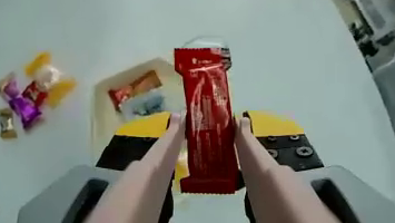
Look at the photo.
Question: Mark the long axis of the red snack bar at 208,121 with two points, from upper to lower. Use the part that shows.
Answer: 200,46 and 218,194

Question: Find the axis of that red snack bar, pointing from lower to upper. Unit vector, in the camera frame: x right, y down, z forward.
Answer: (-0.09, -0.95, 0.29)

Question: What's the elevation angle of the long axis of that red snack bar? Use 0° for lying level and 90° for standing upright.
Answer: 1°

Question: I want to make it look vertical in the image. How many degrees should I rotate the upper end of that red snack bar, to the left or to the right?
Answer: turn it 7° right

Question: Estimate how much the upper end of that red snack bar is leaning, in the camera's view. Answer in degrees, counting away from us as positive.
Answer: 16

